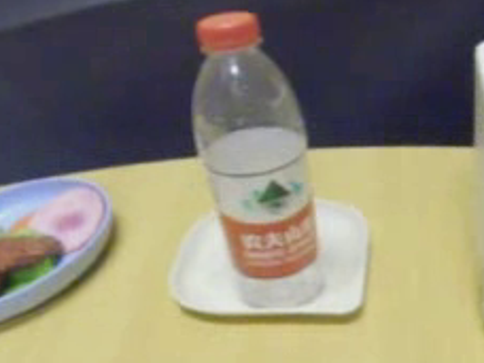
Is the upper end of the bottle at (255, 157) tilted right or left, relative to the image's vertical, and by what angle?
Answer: Left by 13 deg.
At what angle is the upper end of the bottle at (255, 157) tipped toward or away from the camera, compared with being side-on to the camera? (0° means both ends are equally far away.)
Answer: Toward by 24 deg.
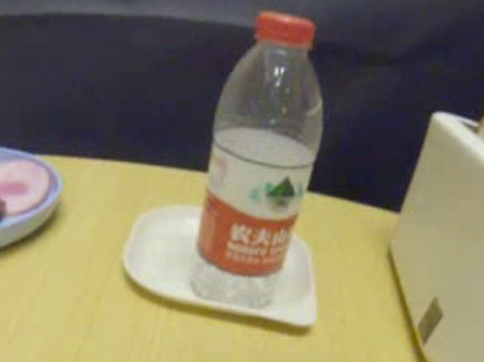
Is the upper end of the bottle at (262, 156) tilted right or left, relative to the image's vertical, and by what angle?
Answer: Right by 10 deg.
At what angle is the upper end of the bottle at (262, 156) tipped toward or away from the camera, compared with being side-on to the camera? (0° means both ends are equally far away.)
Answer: Toward by 17 deg.
